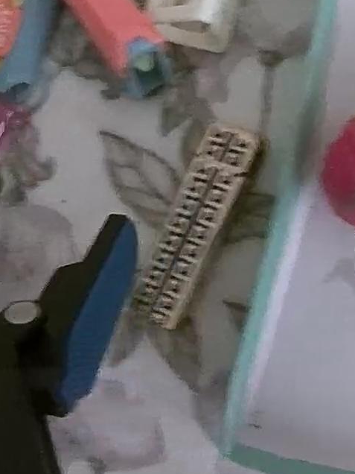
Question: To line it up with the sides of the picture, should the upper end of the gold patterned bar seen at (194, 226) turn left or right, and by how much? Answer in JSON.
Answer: {"turn": "left", "degrees": 23}

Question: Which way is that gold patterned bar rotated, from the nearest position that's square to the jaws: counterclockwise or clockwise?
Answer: clockwise

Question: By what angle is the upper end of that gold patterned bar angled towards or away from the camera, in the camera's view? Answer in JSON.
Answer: {"direction": "towards", "degrees": 6}

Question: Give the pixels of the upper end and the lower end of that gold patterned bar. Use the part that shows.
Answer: (237, 126) and (152, 325)

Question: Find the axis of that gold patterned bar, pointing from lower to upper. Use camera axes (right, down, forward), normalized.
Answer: x=0.39, y=-0.91, z=-0.13

